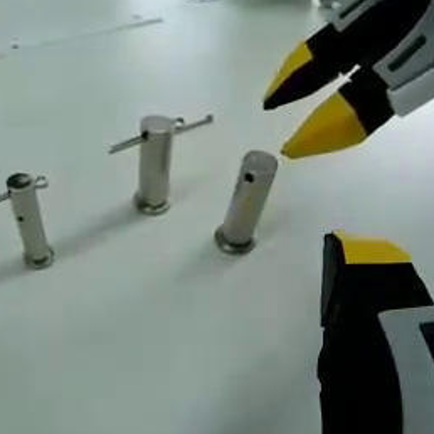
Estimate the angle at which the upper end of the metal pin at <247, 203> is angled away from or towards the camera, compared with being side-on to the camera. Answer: 44 deg towards
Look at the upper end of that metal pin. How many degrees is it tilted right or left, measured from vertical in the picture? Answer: 18 deg right
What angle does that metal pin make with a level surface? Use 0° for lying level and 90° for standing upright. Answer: 89 deg
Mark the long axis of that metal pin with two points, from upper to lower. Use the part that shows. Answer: <262, 151> and <230, 253>
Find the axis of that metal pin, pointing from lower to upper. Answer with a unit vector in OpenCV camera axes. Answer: (0.16, -0.67, -0.72)
